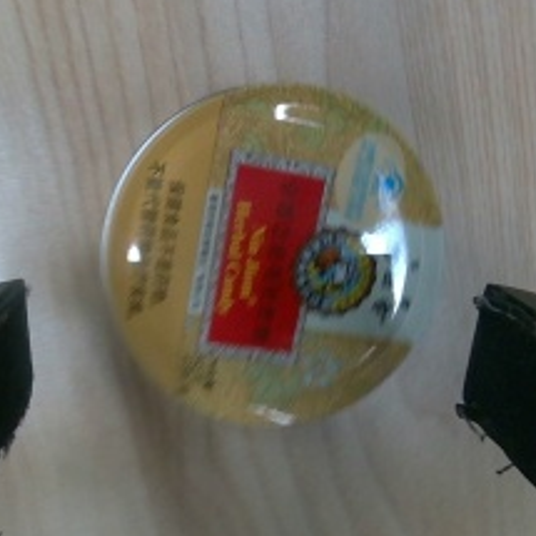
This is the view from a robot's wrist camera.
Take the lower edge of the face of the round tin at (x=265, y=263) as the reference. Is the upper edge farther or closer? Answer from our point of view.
Closer
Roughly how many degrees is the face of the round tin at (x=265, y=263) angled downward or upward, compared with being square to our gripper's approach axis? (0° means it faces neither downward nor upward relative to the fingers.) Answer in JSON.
{"direction": "up", "degrees": 7}
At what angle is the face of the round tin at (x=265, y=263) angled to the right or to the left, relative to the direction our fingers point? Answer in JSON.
{"direction": "right", "degrees": 7}
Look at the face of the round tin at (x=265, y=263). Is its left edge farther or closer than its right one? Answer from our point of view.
Closer
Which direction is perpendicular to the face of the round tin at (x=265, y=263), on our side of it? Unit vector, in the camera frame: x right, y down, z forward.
x=0.26, y=0.16, z=-0.95
